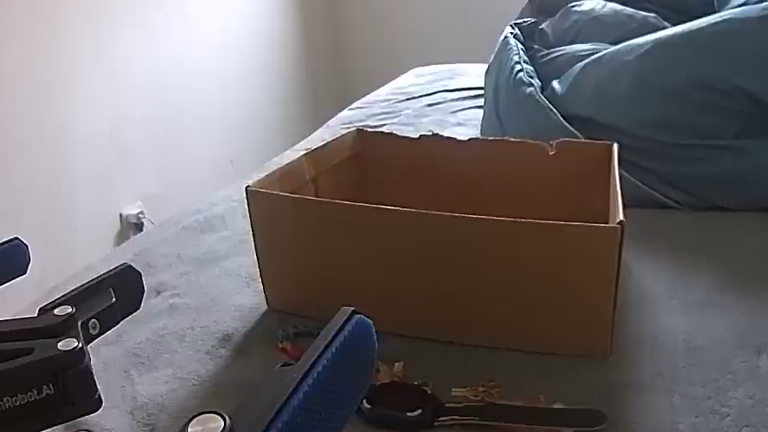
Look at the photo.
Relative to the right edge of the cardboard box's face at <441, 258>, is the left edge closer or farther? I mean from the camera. farther
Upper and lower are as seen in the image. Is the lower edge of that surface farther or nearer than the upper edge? farther
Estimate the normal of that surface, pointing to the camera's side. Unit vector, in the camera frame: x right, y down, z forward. [-0.40, 0.41, -0.82]
